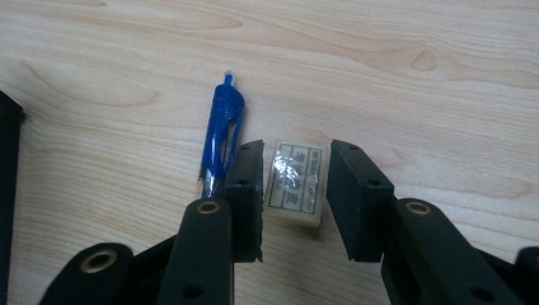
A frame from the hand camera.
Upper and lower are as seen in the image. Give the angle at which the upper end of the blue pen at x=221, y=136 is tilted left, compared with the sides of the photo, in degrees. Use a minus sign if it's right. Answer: -11
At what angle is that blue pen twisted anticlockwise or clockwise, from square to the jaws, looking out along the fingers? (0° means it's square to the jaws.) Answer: 8 degrees clockwise
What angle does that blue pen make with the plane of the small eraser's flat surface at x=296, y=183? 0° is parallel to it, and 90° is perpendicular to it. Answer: 1 degree
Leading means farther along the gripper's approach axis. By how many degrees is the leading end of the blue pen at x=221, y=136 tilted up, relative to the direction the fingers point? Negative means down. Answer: 49
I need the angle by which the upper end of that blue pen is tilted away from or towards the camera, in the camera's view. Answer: 26 degrees away
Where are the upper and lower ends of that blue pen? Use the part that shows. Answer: x=234, y=73 and x=209, y=198
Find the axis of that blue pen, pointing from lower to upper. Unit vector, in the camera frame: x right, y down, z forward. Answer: [0.11, -0.91, 0.39]
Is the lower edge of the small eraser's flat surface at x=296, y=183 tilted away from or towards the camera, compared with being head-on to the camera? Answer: towards
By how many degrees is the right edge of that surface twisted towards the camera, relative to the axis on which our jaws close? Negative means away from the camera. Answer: 5
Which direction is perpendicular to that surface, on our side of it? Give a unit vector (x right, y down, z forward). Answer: [-0.07, -0.39, -0.92]
